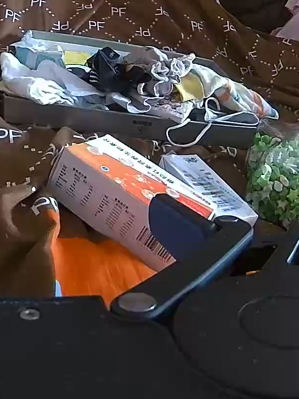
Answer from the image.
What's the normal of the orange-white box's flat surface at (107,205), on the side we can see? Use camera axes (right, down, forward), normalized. x=-0.36, y=0.26, z=-0.90
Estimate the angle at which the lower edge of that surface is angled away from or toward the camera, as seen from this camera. Away from the camera by 17°
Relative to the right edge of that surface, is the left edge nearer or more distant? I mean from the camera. More distant
